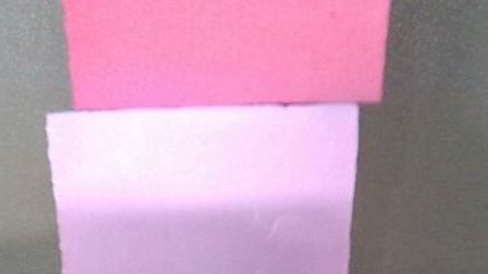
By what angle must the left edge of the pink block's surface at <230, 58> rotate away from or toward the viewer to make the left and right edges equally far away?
Turn it toward the viewer by 7°.
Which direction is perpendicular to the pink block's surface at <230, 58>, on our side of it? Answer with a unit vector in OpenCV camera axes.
[-0.09, -0.03, -1.00]
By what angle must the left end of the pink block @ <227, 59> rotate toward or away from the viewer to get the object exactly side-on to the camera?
Turn it toward the viewer by 7°.
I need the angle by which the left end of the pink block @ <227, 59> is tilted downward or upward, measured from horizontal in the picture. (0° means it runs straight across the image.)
Down by 1°.
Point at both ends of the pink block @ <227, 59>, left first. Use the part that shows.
<69, 64> and <386, 56>
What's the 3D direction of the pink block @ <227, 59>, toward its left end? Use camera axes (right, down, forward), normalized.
[-1.00, 0.01, 0.08]
